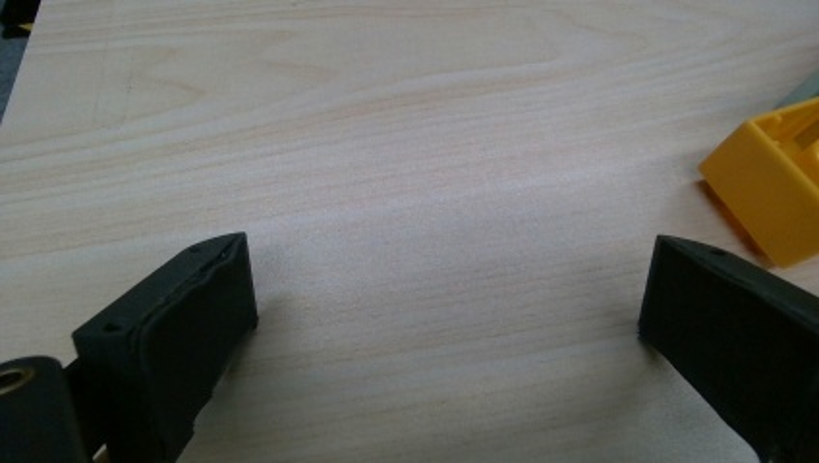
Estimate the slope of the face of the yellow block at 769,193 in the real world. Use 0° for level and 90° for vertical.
85°
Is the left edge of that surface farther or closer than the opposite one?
farther
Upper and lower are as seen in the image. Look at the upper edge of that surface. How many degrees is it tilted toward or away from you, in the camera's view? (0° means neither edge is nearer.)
toward by 15°
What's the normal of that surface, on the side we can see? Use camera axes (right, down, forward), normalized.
(-0.94, 0.26, -0.21)
